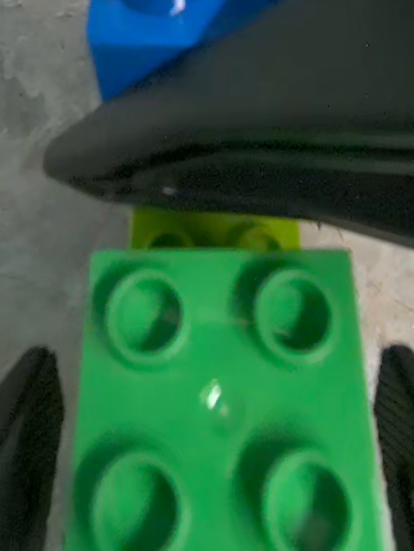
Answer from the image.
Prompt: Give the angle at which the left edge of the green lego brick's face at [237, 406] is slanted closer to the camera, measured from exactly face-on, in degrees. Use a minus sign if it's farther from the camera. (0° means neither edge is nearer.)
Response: 6

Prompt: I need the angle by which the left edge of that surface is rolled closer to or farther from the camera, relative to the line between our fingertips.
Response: closer by 4°

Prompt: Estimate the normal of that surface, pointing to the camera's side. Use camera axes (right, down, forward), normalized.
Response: x=0.05, y=-0.04, z=-1.00

